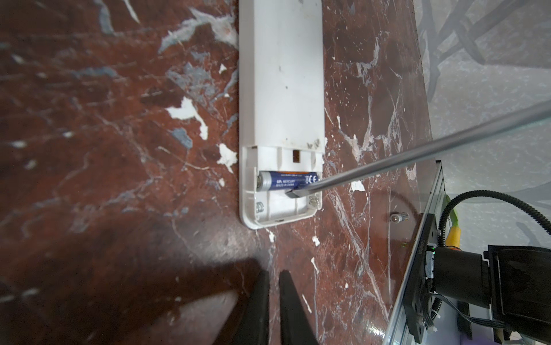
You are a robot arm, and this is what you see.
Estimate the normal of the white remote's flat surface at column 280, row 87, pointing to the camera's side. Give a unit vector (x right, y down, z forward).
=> x=0.60, y=-0.07, z=-0.80
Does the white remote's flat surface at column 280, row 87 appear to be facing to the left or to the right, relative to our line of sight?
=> right
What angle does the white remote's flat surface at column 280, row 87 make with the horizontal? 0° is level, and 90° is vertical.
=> 6 degrees
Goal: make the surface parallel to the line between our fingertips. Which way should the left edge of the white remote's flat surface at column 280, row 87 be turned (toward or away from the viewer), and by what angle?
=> turn it away from the viewer by 36 degrees
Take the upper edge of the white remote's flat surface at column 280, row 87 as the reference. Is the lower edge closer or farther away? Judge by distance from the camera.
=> closer
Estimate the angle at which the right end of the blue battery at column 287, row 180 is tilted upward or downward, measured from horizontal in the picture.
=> up by 5 degrees
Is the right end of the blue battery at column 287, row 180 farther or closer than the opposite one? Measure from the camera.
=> farther
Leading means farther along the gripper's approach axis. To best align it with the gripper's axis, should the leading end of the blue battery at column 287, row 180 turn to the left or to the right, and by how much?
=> turn it left by 54 degrees
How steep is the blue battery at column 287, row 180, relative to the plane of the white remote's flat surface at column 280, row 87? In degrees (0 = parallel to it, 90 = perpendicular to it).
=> 2 degrees
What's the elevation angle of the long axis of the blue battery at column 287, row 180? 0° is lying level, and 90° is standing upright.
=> 3 degrees
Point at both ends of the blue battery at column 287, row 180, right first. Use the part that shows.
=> column 319, row 177 and column 255, row 183
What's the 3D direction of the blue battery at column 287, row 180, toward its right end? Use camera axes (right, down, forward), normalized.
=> x=0.77, y=-0.03, z=0.63
